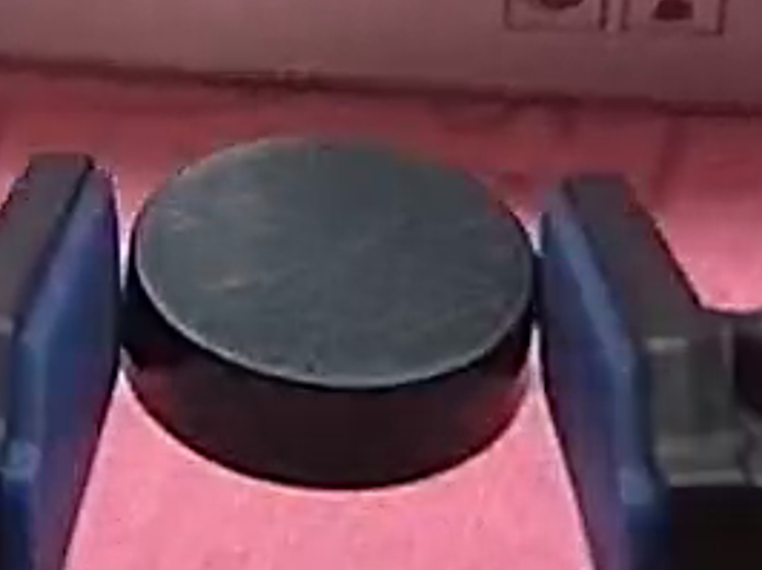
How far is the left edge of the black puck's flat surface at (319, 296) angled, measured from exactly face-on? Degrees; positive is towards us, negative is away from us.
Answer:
2
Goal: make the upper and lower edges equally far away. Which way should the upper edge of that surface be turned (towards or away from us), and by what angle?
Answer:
turn it towards us by 49 deg
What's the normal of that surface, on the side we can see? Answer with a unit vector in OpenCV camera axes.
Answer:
(0.04, -0.76, -0.65)
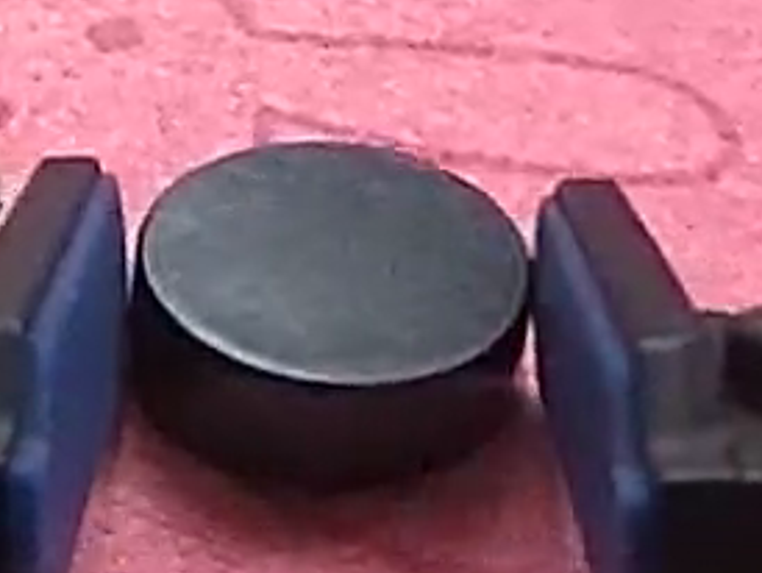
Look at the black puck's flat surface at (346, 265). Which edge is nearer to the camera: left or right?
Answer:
the left edge
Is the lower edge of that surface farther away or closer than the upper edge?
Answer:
closer
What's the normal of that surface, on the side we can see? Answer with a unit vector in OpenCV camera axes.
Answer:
(0.13, -0.70, -0.71)
